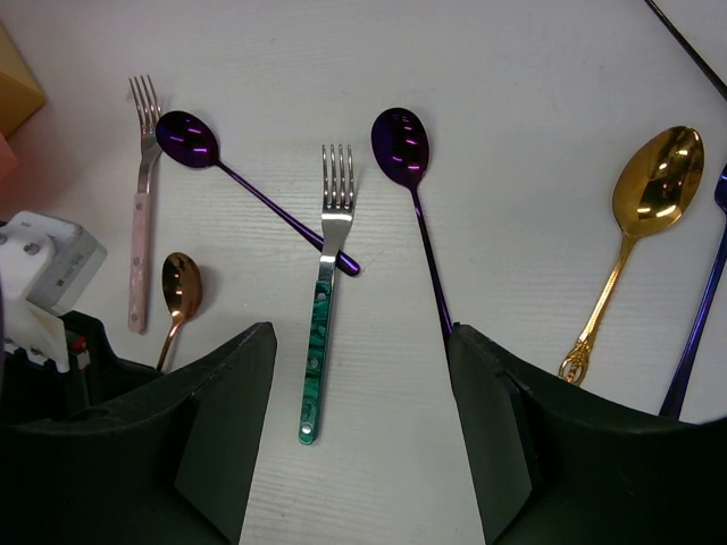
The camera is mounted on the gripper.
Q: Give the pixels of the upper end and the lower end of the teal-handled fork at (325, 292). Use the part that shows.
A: (346, 145) and (304, 444)
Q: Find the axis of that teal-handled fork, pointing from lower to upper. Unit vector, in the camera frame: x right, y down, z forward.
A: (0.12, -0.98, 0.16)
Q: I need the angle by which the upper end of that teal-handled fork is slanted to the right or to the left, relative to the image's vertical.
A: 8° right
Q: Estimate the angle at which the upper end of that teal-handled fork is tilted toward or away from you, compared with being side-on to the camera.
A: 7° away
